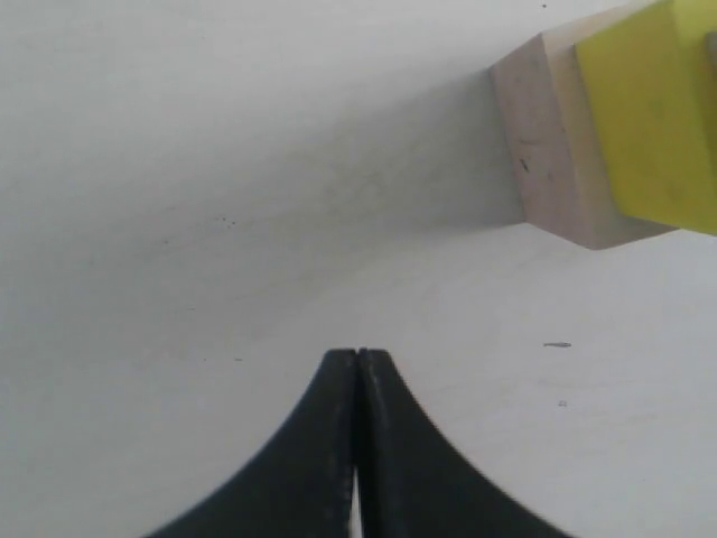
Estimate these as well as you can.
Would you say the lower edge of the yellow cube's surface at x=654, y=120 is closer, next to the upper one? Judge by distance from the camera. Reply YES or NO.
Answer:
NO
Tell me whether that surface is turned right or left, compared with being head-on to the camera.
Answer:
left
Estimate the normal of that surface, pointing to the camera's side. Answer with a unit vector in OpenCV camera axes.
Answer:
x=-0.95, y=0.32, z=0.07
